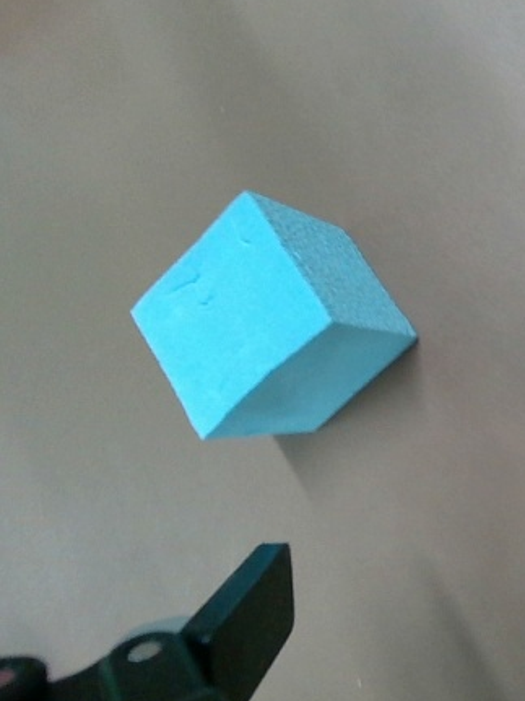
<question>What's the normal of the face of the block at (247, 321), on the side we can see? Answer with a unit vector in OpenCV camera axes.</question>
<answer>x=-0.63, y=-0.09, z=-0.77</answer>
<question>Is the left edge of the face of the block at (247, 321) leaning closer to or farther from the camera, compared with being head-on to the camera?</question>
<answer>farther</answer>
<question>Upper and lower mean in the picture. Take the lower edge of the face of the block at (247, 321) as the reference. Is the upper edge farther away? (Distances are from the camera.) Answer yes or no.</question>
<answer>yes</answer>
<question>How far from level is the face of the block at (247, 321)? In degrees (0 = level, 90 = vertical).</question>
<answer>1 deg</answer>
